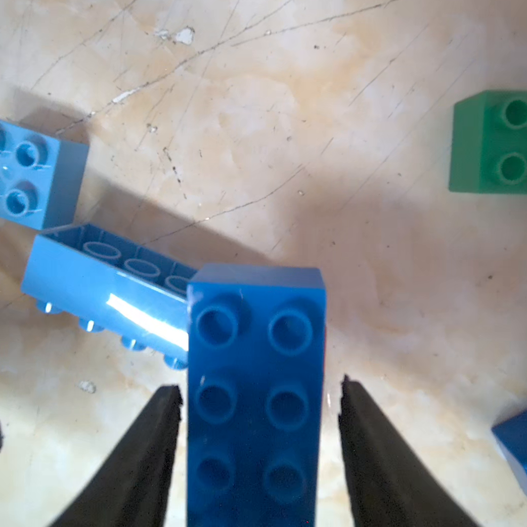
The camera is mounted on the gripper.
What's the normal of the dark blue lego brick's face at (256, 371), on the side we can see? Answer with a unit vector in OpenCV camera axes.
(-0.01, 0.19, -0.98)

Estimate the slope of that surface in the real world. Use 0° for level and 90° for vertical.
1 degree

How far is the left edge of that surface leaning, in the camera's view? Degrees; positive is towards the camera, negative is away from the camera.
-2

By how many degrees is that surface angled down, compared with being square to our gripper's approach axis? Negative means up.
-23

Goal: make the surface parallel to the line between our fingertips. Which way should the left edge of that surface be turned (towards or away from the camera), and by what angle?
turn it 2 degrees towards the camera

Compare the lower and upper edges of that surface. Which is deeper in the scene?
lower

